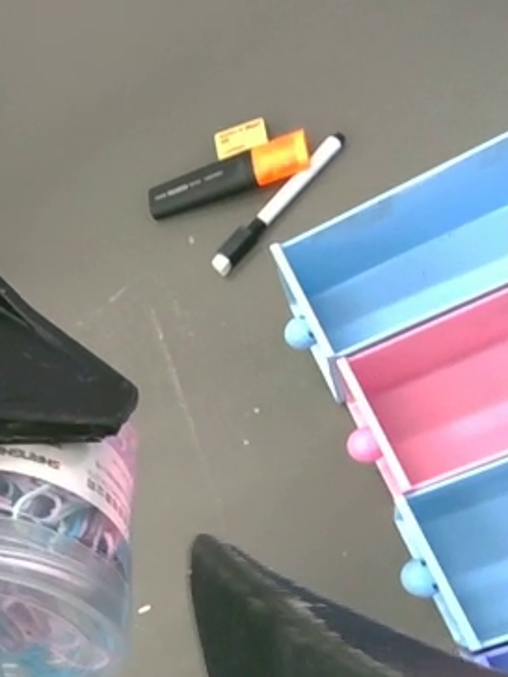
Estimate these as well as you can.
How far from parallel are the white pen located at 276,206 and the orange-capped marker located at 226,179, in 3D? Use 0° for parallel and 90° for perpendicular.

38 degrees.

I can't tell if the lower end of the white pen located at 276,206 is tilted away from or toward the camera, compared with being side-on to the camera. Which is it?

Toward.

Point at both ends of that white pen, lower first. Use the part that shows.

215,269 and 343,136

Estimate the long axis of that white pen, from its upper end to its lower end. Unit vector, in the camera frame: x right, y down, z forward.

x=-0.68, y=0.71, z=-0.16

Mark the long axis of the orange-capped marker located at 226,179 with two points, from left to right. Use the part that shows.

149,206 and 308,149

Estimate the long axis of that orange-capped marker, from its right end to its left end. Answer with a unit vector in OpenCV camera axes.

x=-0.96, y=0.22, z=0.18

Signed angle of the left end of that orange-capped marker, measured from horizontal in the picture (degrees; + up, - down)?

-19

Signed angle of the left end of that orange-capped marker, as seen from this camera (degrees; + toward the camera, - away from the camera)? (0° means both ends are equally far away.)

-10

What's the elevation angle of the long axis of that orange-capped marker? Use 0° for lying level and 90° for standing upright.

5 degrees.

